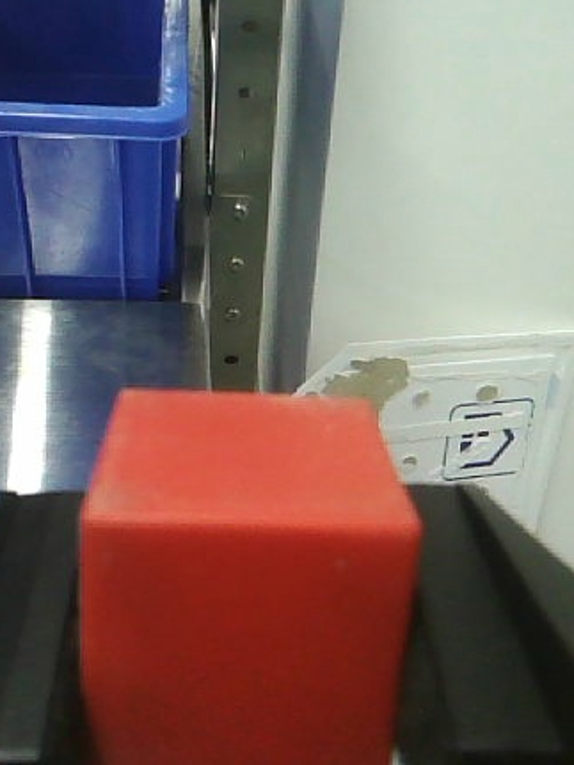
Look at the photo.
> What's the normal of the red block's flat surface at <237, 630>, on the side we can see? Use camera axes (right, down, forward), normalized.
(0.11, 0.40, -0.91)
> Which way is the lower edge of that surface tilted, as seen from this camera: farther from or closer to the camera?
farther
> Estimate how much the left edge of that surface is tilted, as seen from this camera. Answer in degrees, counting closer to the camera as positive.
5
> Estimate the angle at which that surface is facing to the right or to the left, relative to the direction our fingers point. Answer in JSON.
{"direction": "right", "degrees": 3}
